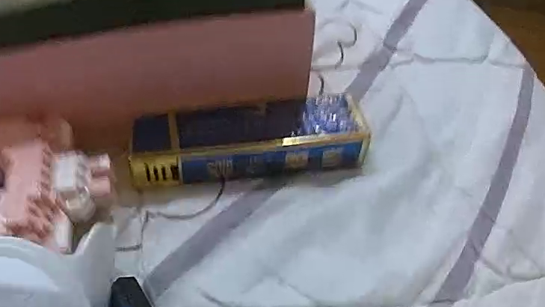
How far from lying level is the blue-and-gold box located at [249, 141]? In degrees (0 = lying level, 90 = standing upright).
1 deg
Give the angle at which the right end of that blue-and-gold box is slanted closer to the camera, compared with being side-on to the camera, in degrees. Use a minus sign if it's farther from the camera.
-13
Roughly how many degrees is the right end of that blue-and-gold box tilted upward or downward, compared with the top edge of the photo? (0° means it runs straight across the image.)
up by 7 deg
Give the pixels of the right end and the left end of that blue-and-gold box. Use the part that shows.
[368, 127] and [128, 156]
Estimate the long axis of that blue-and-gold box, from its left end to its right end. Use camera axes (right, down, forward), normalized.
[0.96, -0.11, 0.25]
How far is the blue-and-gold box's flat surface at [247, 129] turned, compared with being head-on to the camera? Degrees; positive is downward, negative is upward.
-43
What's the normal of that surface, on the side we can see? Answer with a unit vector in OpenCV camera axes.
[0.12, -0.64, -0.76]
